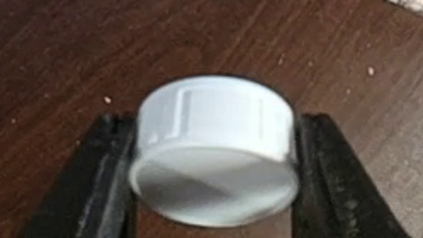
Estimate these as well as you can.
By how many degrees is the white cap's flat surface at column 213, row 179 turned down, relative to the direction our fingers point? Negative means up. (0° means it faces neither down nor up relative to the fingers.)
1
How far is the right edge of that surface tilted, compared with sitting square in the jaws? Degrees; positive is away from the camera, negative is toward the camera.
-4
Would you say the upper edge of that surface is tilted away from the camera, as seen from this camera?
no
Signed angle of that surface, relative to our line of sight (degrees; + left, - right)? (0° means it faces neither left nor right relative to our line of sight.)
7
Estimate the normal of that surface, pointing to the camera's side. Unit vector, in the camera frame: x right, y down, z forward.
x=-0.07, y=0.79, z=-0.61
